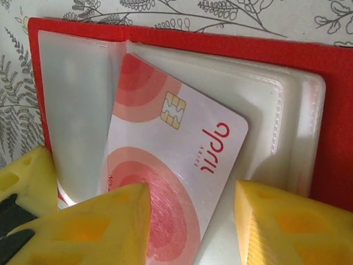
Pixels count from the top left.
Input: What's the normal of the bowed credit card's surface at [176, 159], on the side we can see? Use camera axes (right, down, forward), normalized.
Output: (-0.60, 0.31, -0.74)
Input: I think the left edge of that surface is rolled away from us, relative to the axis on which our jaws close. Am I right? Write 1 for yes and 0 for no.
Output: 1
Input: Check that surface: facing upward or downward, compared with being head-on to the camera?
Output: downward
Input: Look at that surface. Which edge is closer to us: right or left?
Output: the right edge
